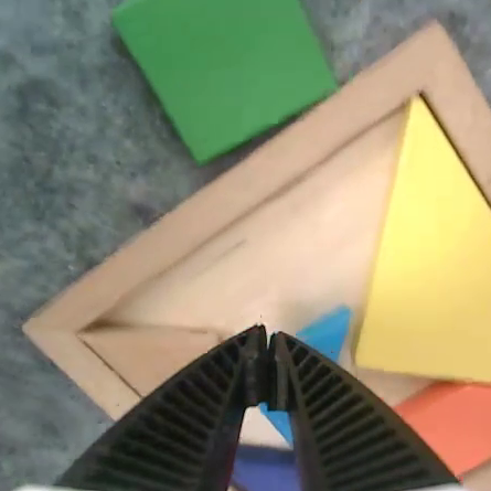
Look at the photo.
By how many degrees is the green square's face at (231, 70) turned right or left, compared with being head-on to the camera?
Left by 6°
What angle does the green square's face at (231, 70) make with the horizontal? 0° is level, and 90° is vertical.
1°
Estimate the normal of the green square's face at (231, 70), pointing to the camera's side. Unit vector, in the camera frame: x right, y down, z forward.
[-0.08, 0.29, -0.95]
